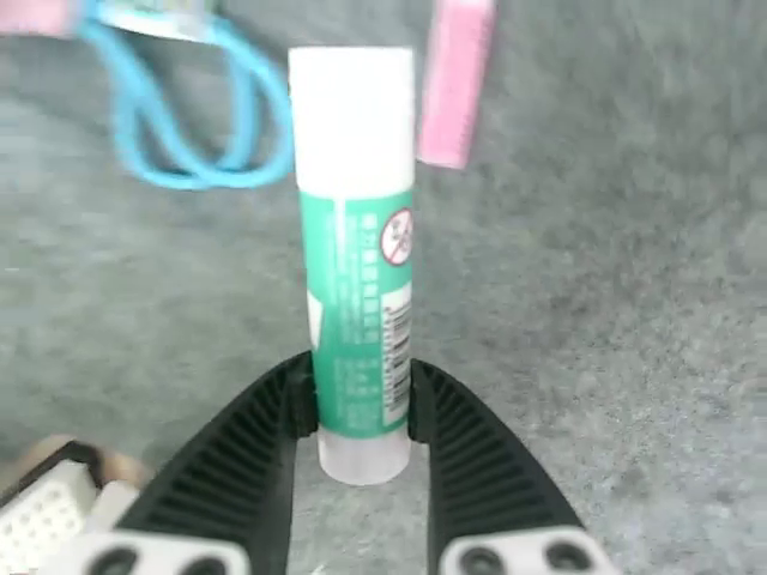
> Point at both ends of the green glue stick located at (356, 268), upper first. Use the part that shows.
(346, 46) and (365, 484)
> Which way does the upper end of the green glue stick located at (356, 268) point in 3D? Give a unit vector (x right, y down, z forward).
(-0.02, -0.90, -0.43)
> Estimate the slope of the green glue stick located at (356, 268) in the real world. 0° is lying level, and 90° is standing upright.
4°
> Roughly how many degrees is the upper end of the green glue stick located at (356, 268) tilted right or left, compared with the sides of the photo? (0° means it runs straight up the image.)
left by 2°
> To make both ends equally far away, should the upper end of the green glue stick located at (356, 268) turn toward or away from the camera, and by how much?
turn it away from the camera by 28°
